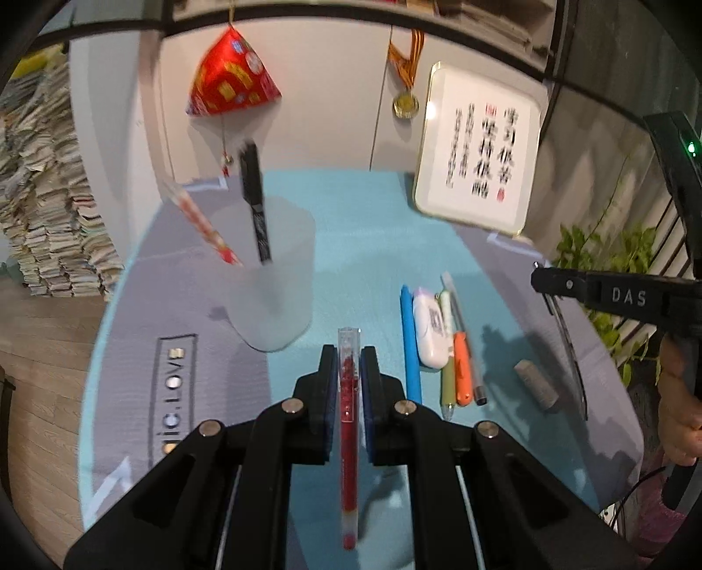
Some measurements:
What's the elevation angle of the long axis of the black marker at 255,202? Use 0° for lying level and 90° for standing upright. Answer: 70°
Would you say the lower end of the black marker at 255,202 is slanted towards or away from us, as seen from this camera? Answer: away
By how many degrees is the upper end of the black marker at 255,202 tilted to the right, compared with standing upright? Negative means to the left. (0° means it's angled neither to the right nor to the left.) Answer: -4
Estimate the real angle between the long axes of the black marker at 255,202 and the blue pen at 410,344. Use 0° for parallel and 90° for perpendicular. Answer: 71°
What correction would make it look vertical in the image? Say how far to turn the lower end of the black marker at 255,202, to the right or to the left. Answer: turn it left by 10°
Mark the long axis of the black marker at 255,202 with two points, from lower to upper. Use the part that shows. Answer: 267,262 and 246,141
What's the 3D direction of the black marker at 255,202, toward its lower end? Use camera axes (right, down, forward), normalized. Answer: [0.07, 0.87, 0.49]
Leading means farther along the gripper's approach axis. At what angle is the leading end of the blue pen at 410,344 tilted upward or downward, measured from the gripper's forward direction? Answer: up by 34°
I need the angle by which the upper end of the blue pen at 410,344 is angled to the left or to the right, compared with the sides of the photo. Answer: left by 5°
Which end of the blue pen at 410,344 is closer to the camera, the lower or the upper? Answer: lower
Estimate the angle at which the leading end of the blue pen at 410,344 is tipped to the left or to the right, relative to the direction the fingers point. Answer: right by 2°
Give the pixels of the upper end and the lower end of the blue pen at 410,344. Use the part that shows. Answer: 403,284 and 415,404
